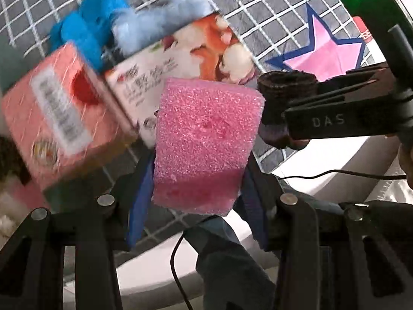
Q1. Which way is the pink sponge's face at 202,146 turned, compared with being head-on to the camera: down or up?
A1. down

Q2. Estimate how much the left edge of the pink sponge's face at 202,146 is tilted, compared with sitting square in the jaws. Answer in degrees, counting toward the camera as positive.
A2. -6

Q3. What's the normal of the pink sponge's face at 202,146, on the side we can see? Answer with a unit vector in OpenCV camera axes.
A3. [-0.05, 0.48, -0.88]

